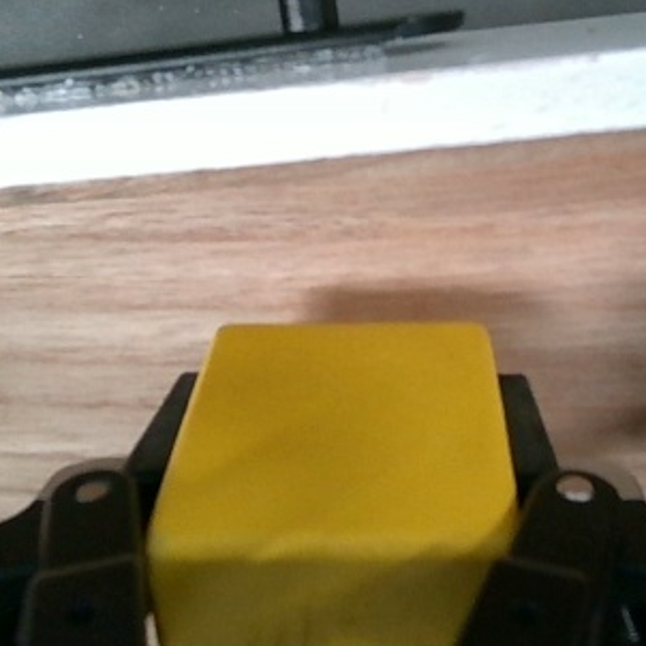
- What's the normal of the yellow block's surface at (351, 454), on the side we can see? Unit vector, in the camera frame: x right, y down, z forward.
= (-0.03, -0.79, -0.61)
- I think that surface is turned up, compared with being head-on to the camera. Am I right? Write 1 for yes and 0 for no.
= 1
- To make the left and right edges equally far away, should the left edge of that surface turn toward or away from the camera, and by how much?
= Turn it 1 deg toward the camera.
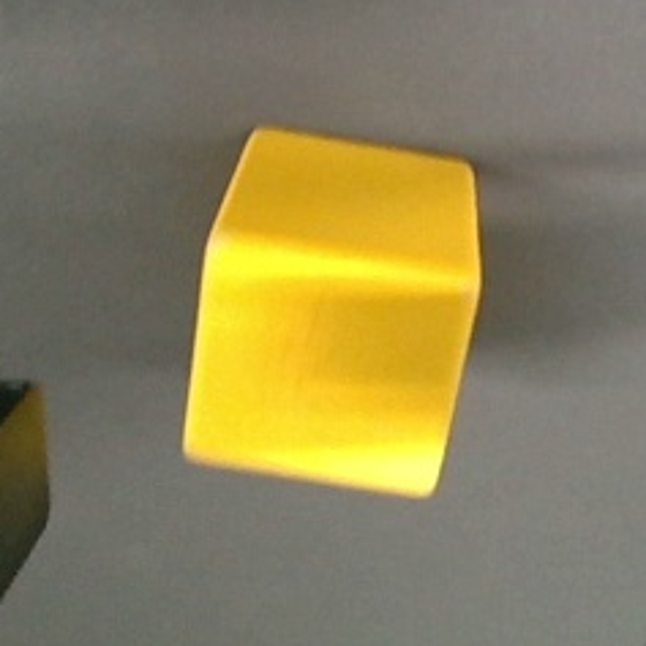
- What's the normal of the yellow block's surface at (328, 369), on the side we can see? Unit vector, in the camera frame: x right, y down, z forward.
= (-0.07, 0.52, -0.85)
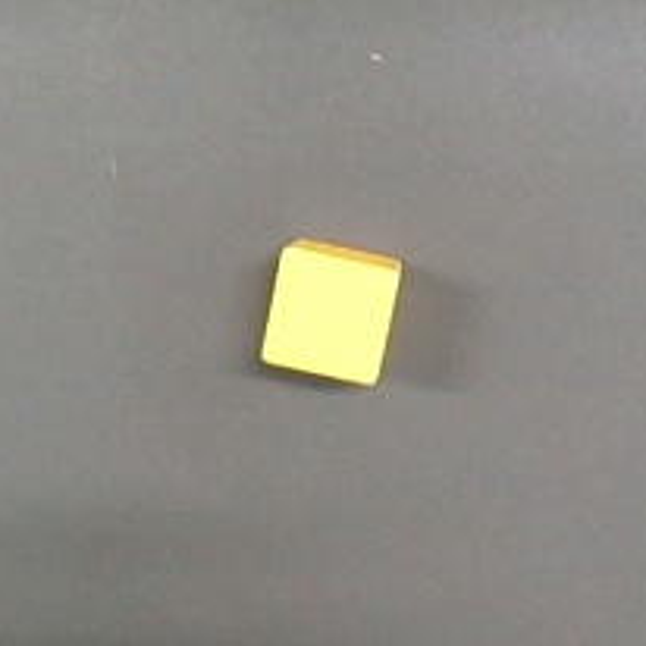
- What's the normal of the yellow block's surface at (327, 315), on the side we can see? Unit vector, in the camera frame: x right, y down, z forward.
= (-0.08, 0.11, -0.99)
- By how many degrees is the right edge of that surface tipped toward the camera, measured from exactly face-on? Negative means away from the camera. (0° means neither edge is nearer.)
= 4
